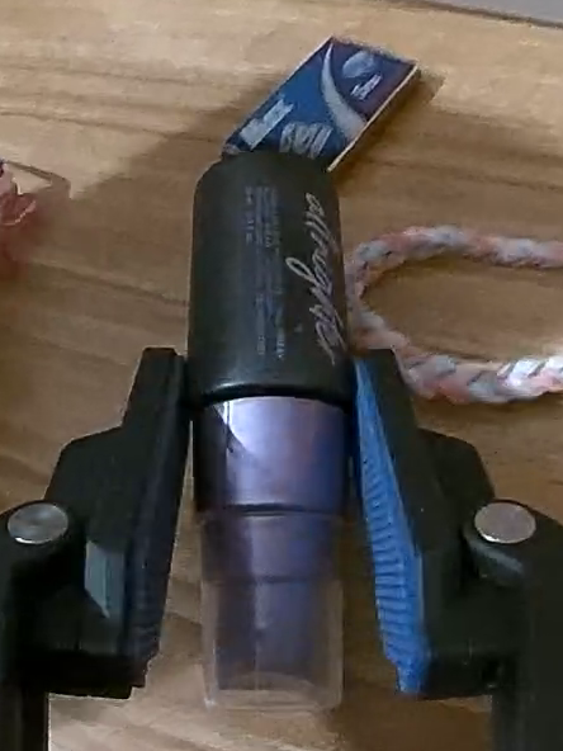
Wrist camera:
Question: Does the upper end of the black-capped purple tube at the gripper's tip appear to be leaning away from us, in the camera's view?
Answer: Yes.

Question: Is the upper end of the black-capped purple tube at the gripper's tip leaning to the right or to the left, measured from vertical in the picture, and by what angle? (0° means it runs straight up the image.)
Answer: 0 degrees.

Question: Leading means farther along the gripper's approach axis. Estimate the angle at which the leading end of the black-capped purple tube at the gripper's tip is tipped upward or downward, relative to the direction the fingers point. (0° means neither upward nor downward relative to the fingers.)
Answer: 45 degrees up.

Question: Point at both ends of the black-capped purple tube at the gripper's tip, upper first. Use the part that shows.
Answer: (266,152) and (270,709)

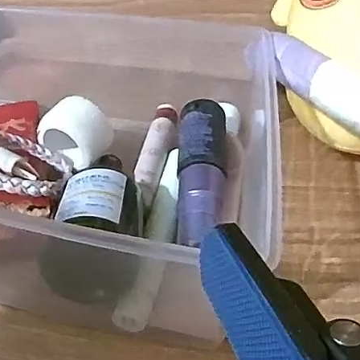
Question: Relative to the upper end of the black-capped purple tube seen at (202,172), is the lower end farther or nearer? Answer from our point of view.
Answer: Nearer.

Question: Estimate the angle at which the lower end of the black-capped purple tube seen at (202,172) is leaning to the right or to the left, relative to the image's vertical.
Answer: 2 degrees left.

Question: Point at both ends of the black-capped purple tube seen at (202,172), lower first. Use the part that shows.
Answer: (198,246) and (203,99)

